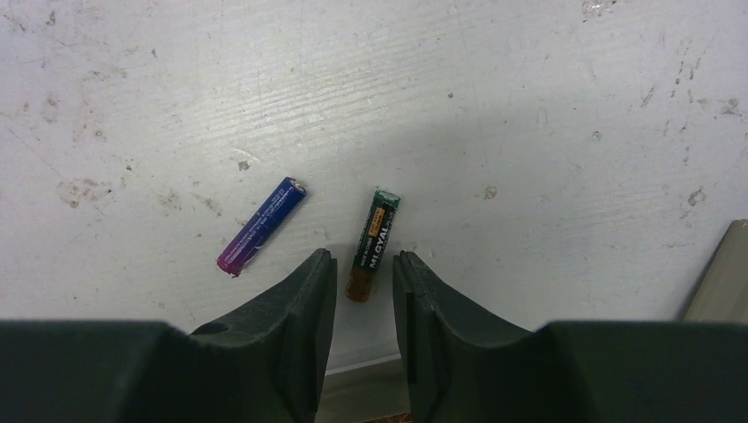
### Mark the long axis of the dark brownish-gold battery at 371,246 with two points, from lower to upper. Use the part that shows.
354,301 and 388,192

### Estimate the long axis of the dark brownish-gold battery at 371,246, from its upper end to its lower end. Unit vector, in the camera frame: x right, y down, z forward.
x=-0.28, y=0.93, z=0.25

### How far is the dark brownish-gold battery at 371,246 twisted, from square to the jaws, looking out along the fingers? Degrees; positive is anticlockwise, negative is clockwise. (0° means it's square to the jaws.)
-19

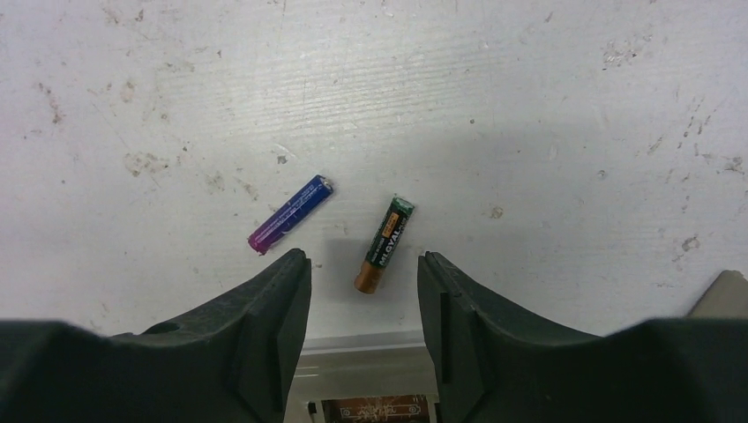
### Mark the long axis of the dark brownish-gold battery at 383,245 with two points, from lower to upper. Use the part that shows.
361,292 and 404,200

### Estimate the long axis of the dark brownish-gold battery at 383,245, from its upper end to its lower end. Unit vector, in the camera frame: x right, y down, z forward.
x=-0.39, y=0.89, z=0.25

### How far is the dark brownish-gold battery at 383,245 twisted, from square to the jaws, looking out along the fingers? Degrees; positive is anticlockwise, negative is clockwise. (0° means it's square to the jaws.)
-27

